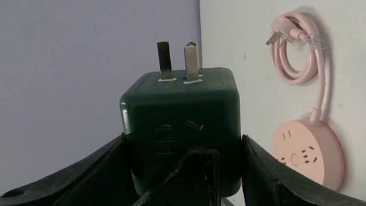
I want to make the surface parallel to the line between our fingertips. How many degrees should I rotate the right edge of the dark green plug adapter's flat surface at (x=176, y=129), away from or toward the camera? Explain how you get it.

Normal (right, down, forward): (-0.05, 0.18, -0.98)
Line between the fingertips: (1.00, 0.00, -0.06)
Result: 0°

